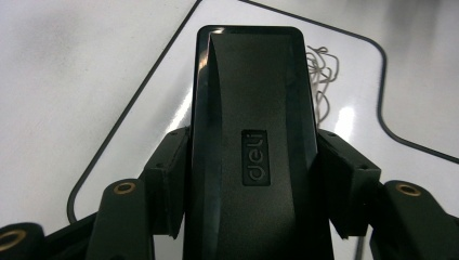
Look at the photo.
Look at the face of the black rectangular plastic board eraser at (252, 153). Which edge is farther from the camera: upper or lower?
The upper edge.

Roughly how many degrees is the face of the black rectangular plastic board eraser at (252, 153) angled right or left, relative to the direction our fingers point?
3° right.

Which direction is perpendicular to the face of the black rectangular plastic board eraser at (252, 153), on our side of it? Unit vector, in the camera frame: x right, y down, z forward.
[0.04, -0.34, -0.94]

